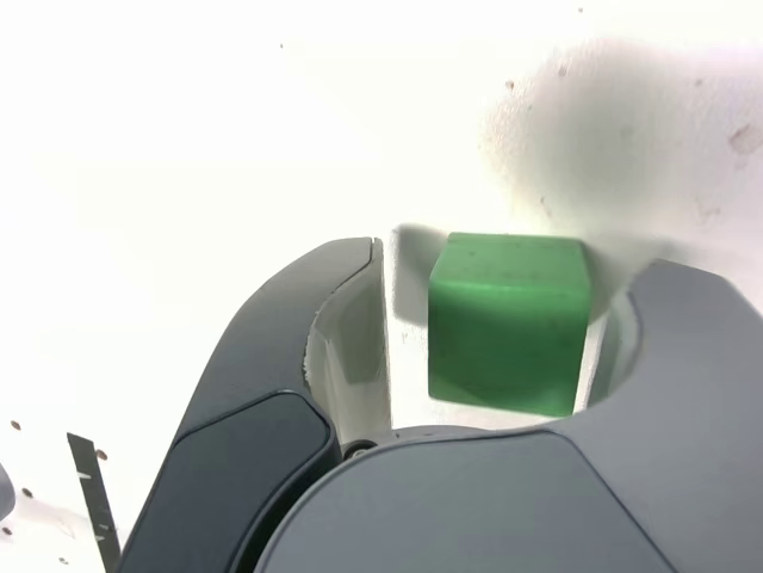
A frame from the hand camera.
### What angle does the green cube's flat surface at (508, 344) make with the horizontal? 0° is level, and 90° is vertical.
2°.

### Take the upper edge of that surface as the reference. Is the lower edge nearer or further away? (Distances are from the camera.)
Further away.

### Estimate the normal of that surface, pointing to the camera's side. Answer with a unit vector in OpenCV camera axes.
[-0.25, 0.39, -0.89]

